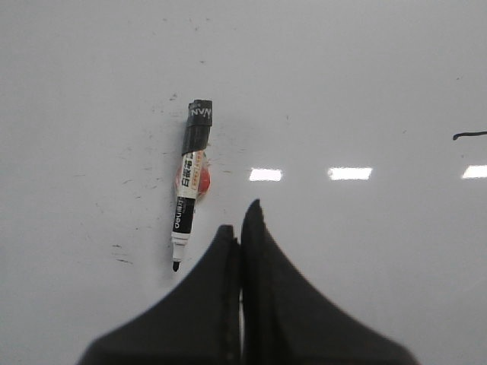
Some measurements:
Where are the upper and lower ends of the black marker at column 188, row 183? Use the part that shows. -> column 201, row 99 and column 174, row 271
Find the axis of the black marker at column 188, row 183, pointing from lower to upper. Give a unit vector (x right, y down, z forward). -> x=0.15, y=-0.99, z=0.01
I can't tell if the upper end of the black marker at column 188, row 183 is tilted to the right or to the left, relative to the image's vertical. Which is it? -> to the right
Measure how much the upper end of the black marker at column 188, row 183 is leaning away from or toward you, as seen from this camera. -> 1 degree toward me
